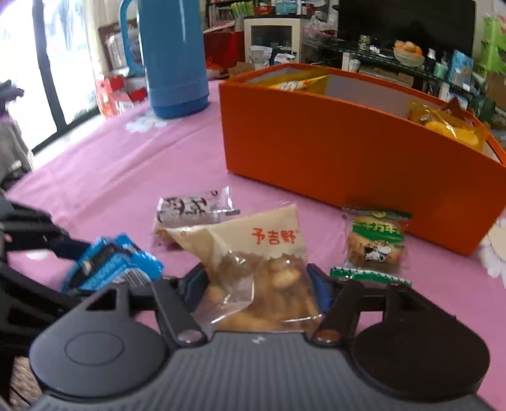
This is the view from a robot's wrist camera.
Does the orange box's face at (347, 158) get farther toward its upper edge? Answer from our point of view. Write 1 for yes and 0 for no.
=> 0
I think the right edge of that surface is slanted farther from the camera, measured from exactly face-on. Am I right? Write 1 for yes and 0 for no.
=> 0
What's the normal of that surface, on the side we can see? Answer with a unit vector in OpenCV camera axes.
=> (-0.51, 0.60, -0.61)
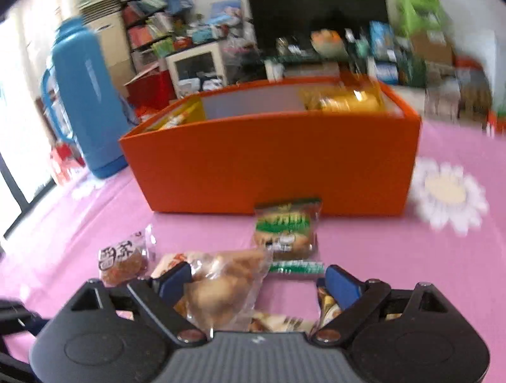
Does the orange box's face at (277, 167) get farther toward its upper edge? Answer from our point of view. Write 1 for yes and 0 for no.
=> 0
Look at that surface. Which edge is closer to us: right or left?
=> Right
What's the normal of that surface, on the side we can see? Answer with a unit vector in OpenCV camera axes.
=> (-0.24, 0.61, -0.76)
